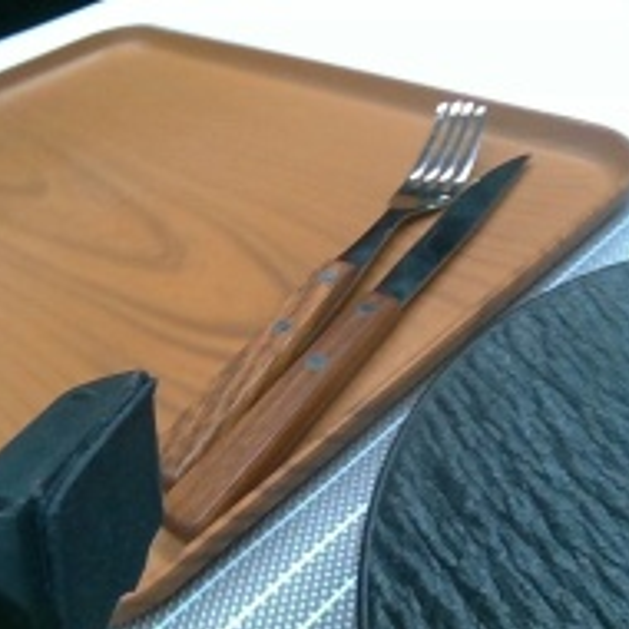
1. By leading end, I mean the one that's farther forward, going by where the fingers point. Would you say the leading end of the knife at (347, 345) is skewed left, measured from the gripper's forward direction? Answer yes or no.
No.
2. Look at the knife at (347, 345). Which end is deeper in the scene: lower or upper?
Upper.
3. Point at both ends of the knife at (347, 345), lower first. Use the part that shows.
(175, 533) and (523, 152)
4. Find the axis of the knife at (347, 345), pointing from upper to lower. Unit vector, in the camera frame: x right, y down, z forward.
(-0.55, 0.55, -0.63)
